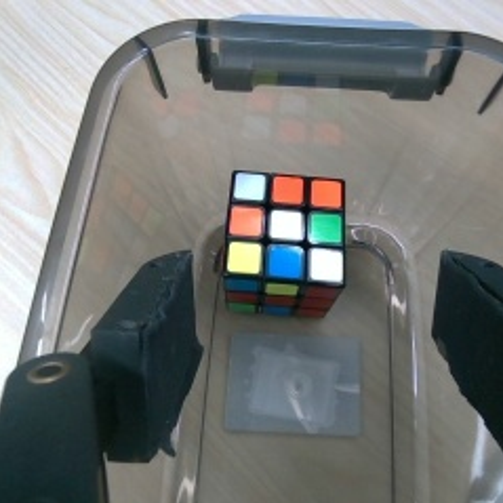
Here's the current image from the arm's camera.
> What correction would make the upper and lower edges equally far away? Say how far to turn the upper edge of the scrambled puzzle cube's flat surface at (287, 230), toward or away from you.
Turn it 26 degrees toward me.
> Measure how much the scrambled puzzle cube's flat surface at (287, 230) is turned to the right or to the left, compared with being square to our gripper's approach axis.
4 degrees to the right.
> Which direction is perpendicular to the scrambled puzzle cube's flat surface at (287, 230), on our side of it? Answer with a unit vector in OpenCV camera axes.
(0.02, -0.39, -0.92)
